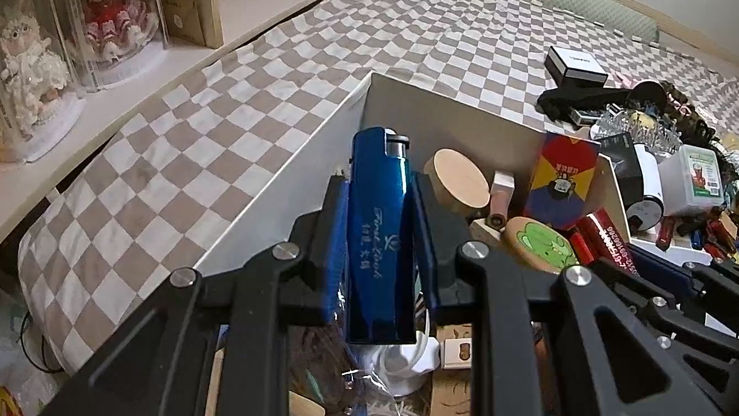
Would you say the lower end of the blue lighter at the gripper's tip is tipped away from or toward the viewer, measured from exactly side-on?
toward the viewer
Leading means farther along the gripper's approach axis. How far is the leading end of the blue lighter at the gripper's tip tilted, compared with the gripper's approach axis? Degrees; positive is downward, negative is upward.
-41
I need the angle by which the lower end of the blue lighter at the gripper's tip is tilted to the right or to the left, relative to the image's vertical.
1 deg to the right
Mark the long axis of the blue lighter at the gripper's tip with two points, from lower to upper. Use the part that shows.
(381,344) and (379,127)
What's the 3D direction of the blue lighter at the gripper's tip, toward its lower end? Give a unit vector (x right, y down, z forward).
[0.00, 0.96, -0.27]
